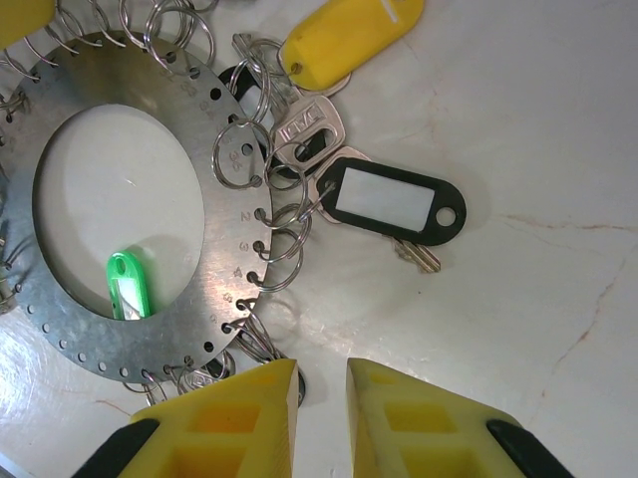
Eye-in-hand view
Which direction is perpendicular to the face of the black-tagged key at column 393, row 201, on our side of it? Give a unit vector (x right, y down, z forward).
x=-0.24, y=0.13, z=-0.96

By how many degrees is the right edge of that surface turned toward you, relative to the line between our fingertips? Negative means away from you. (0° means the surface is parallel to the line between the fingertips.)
14

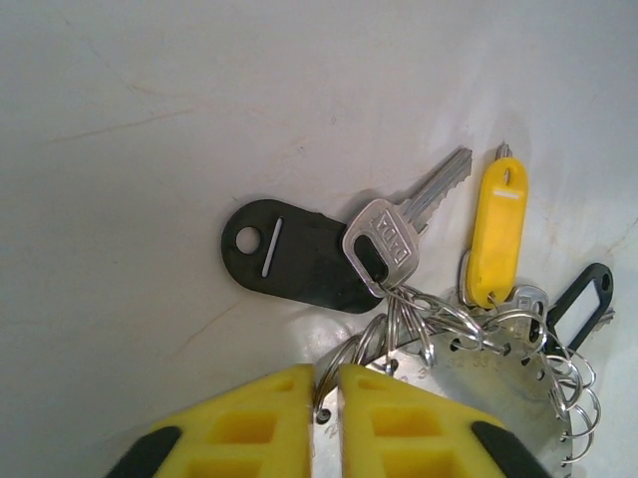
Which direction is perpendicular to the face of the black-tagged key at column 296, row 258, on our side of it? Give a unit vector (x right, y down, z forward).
x=0.42, y=0.14, z=-0.90

